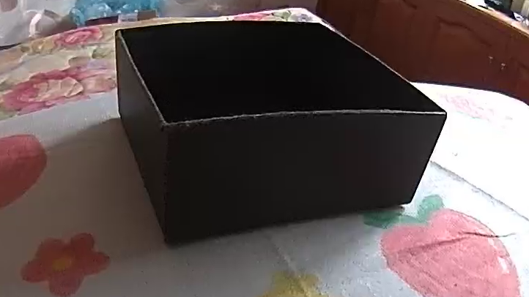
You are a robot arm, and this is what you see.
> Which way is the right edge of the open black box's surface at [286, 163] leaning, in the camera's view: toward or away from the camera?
away
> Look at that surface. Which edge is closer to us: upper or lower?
upper
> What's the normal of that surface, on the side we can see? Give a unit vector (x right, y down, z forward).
(0.38, 0.52, -0.76)
